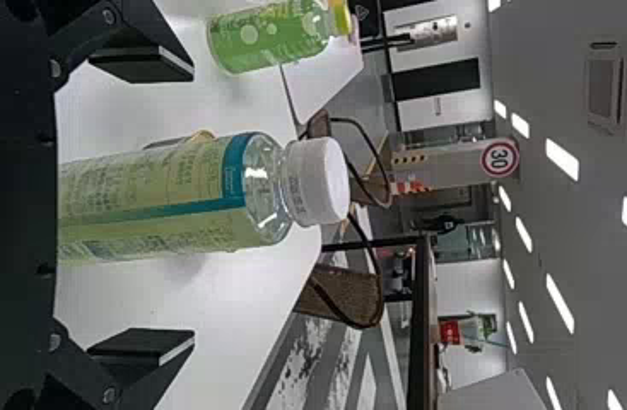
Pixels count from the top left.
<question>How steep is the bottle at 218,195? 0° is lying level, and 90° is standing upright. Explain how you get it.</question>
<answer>Ends: right 347,176; left 50,221
Axis, left to right (right, down, forward): (0.96, -0.14, -0.24)
Up: (0.94, -0.11, -0.33)
Result: 84°.</answer>
